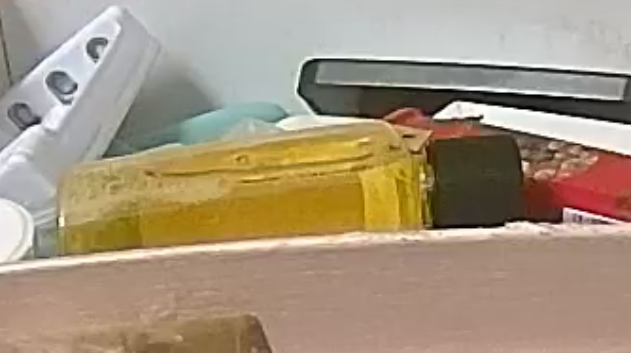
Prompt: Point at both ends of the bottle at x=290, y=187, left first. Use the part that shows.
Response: x=56, y=213 and x=526, y=169

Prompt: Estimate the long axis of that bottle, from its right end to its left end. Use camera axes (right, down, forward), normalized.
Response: [-0.99, 0.07, 0.15]

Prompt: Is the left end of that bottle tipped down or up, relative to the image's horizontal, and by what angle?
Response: Down by 5 degrees.

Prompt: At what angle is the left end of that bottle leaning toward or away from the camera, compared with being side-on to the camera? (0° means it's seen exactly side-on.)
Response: Away from the camera by 10 degrees.

